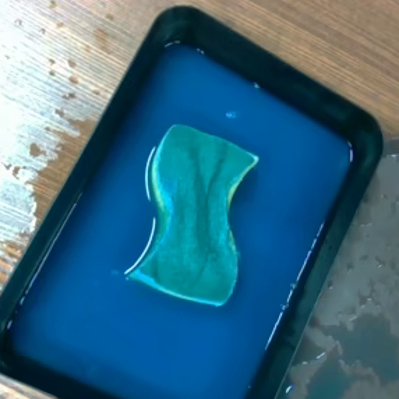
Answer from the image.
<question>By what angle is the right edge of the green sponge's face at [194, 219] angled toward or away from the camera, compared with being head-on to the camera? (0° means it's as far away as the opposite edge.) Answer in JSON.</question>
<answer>{"direction": "away", "degrees": 7}</answer>
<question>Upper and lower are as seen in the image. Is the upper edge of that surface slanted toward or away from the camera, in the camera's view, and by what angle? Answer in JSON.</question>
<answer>{"direction": "away", "degrees": 7}</answer>
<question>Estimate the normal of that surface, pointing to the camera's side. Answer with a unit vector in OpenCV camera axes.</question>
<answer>[0.13, -0.17, -0.98]</answer>
